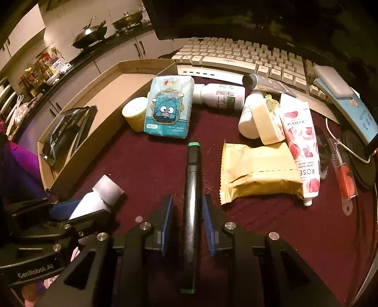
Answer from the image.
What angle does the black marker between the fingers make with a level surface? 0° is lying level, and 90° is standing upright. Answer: 4°
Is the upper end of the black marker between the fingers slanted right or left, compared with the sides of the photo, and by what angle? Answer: right by 3°
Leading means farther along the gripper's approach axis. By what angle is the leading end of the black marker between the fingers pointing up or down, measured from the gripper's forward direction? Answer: up by 41°
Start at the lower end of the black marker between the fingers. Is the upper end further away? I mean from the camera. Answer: yes
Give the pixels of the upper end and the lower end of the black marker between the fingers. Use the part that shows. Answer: x=195, y=142 and x=187, y=293
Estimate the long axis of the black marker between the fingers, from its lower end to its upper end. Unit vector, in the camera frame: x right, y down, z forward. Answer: x=0.06, y=-0.80, z=0.59
